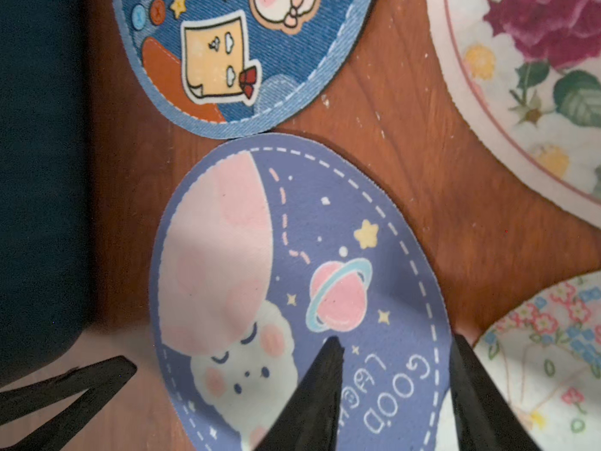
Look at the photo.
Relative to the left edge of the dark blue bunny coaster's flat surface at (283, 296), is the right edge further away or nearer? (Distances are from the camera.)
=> Nearer
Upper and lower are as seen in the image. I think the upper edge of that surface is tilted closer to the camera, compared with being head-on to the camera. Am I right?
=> Yes
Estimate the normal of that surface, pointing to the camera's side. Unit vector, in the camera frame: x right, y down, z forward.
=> (-0.64, 0.15, -0.75)
